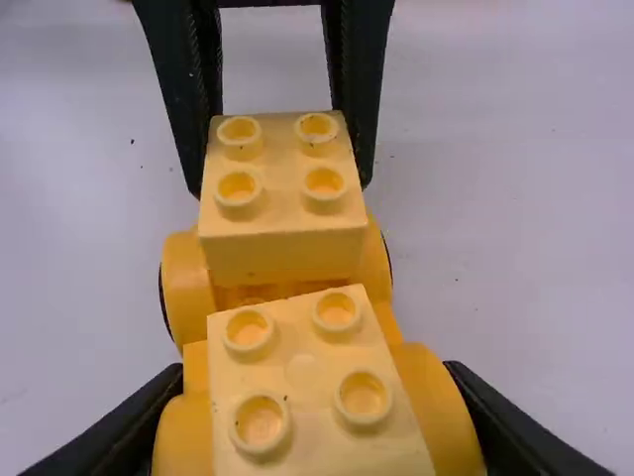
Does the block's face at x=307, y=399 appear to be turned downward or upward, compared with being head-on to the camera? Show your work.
Normal (right, down, forward): (0.01, -0.68, -0.73)
Result: upward
